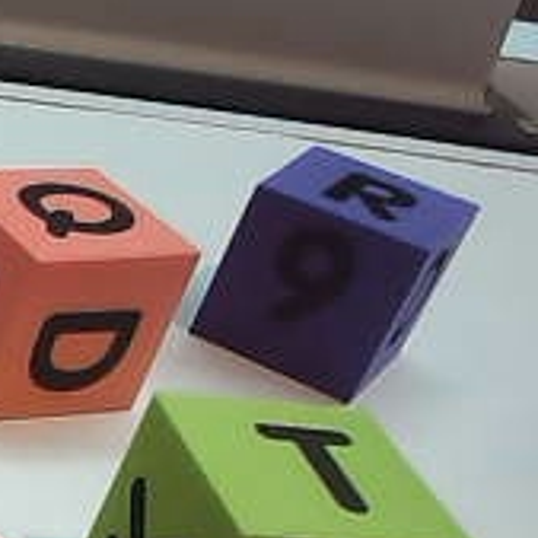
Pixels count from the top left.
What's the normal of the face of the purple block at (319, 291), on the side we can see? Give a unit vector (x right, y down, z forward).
[-0.30, 0.27, -0.91]
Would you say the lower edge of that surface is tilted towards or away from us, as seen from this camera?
away from us
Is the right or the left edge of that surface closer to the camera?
the right edge
